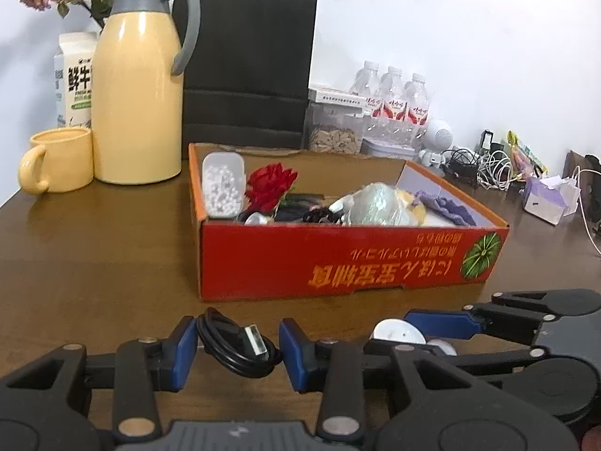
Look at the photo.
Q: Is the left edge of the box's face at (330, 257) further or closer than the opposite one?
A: Closer.
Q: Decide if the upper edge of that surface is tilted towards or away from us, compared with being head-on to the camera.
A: Towards.
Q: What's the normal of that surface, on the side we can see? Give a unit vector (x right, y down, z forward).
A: (0.29, 0.51, -0.81)
